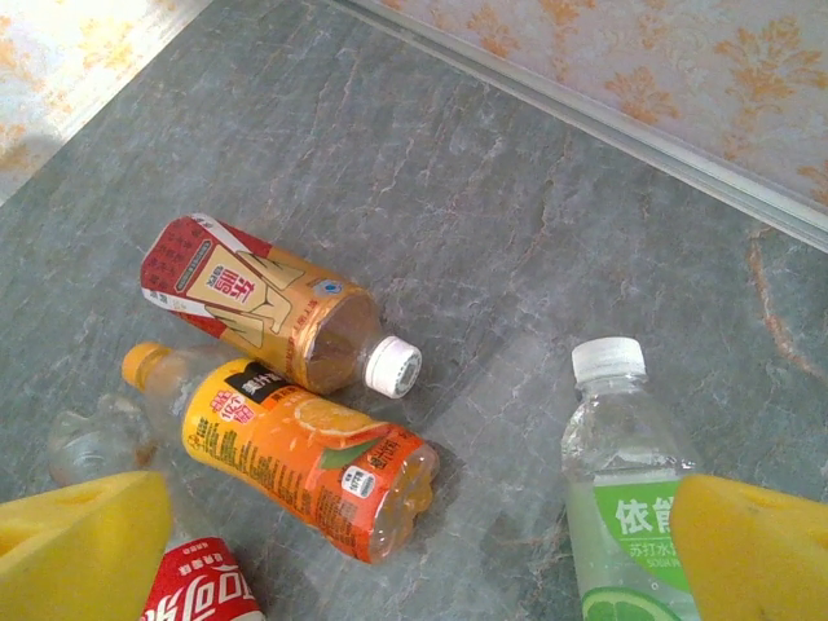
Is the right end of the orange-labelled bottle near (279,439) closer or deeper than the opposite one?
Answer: closer
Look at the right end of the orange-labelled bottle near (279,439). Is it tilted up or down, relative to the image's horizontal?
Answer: down
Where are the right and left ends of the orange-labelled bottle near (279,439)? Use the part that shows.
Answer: (422,519) and (127,353)
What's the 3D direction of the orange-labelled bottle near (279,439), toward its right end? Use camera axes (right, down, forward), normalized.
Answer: x=0.84, y=0.29, z=-0.45
